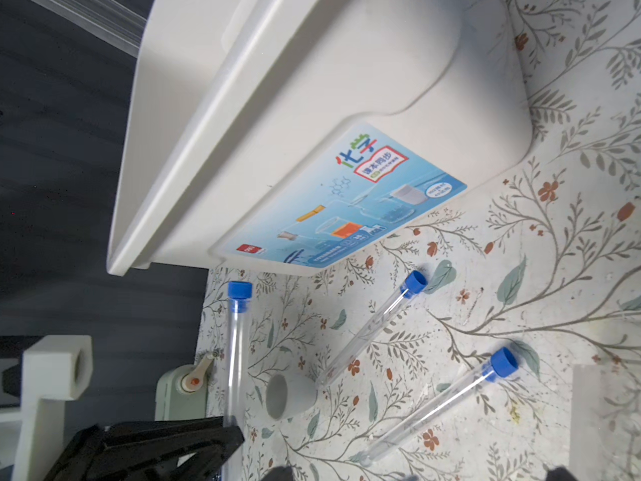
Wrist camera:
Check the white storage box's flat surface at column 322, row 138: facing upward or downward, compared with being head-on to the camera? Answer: downward
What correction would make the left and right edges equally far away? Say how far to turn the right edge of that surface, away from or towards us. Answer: turn it towards us by 5 degrees
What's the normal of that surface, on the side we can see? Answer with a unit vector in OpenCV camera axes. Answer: [0.08, 0.92, -0.38]
